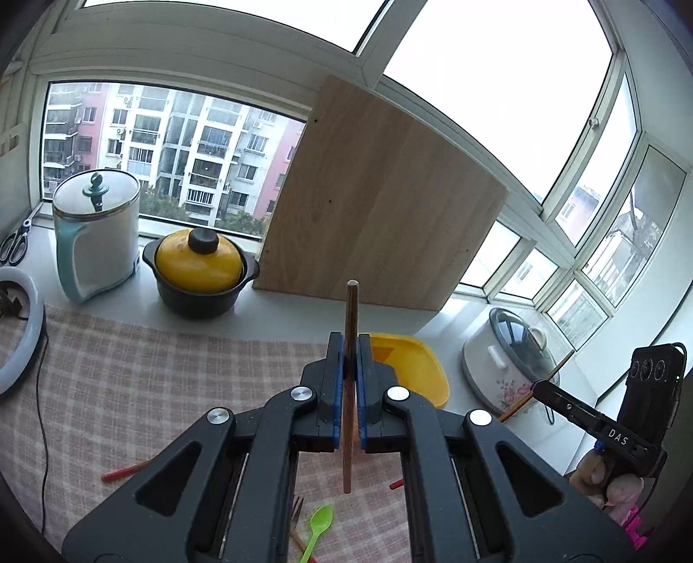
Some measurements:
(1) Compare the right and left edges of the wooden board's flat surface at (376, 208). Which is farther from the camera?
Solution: The right edge
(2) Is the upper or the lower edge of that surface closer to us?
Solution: The upper edge
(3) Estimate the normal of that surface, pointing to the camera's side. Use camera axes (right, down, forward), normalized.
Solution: [0.34, 0.57, -0.75]
